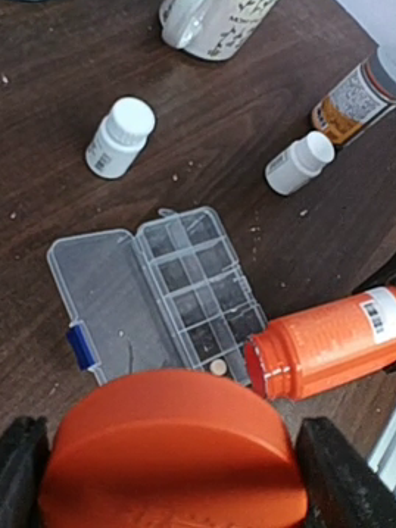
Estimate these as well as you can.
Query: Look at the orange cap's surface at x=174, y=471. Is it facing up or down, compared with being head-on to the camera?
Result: down
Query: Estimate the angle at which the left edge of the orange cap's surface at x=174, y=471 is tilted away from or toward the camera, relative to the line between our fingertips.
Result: toward the camera by 1°
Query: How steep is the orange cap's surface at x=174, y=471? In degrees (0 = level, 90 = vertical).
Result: 43°
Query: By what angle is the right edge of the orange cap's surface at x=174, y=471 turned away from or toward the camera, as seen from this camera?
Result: away from the camera by 1°
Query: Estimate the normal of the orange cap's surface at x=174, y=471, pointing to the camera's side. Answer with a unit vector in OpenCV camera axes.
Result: x=0.06, y=0.27, z=-0.96
